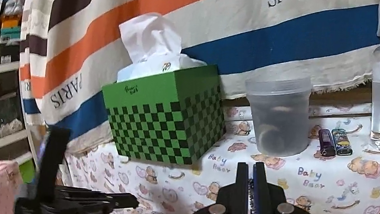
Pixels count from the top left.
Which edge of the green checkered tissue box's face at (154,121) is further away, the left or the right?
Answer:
The left edge.
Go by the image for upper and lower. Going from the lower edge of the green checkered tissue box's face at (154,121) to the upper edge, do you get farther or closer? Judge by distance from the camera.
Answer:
Closer.
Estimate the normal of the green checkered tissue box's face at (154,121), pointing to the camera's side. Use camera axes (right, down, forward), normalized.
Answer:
[-0.51, 0.26, -0.82]
